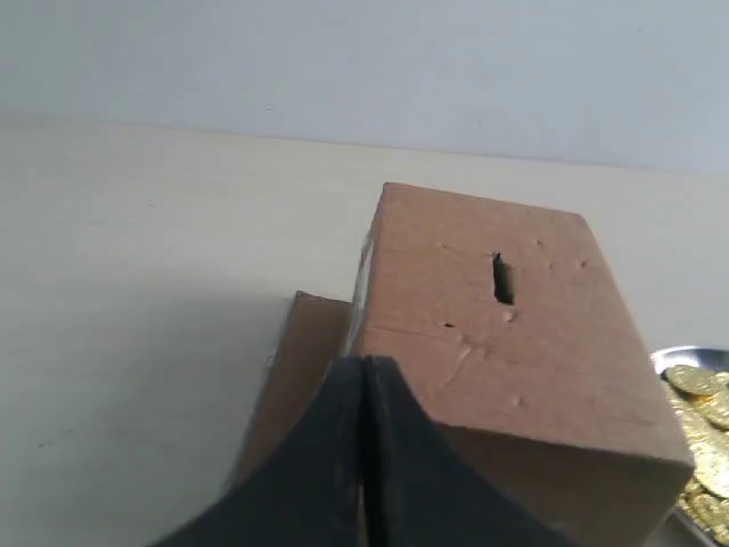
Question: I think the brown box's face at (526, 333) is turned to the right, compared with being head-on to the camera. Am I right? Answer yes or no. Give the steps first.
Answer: Normal (right, down, forward): [0.14, -0.80, -0.59]
Result: Yes.

